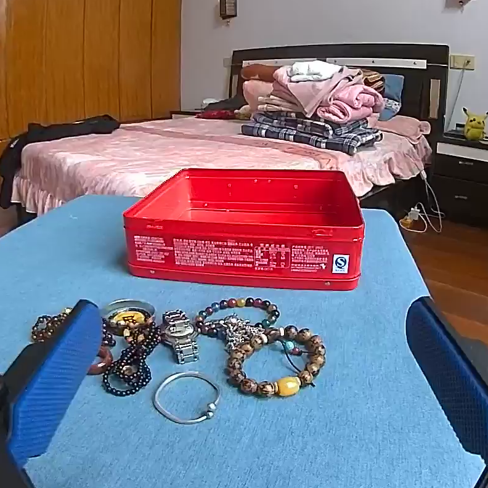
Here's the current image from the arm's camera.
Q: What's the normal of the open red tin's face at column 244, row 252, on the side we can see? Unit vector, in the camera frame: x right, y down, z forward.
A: [-0.15, 0.39, -0.91]
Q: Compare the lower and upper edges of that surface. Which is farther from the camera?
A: lower
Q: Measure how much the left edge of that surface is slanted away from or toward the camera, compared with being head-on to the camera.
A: 9° away
